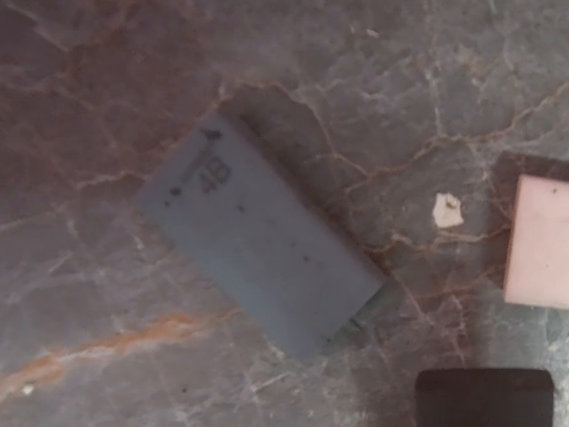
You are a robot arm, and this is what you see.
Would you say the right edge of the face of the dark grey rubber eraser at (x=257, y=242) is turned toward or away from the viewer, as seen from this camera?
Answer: toward
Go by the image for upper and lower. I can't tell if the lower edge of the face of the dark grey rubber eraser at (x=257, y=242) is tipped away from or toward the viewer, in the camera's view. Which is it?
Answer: away
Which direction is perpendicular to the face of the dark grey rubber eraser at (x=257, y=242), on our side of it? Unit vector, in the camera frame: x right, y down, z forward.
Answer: x=-0.36, y=0.08, z=-0.93
